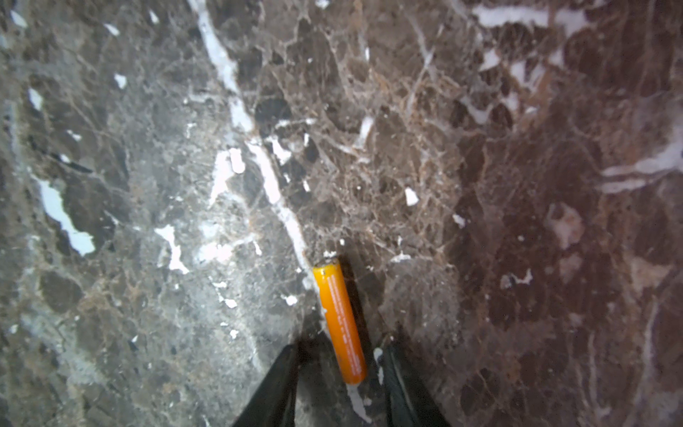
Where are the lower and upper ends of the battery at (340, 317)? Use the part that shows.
(356, 384) and (325, 260)

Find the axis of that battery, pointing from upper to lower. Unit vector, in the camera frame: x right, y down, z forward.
(0.24, 0.96, 0.10)

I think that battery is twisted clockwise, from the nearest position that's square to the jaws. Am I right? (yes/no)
no

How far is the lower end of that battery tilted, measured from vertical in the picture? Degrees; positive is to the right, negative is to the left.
14

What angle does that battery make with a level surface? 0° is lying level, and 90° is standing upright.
2 deg

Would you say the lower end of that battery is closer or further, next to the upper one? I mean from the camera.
further

